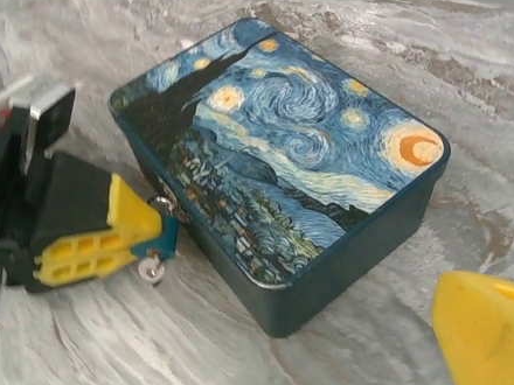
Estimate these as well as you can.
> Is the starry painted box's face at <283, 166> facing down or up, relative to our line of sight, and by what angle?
36 deg up
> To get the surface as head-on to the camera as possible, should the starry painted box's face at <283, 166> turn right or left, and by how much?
Turn it 3 deg right
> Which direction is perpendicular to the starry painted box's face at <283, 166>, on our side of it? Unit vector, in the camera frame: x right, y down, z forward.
(-0.08, -0.54, -0.84)
